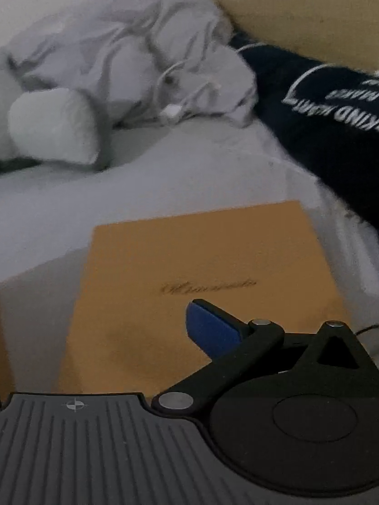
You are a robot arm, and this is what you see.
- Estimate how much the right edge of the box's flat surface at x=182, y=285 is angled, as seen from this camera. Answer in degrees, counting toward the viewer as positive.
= 7
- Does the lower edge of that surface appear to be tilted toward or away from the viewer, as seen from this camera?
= toward
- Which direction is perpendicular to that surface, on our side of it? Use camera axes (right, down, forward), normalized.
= (-0.09, -0.72, -0.69)
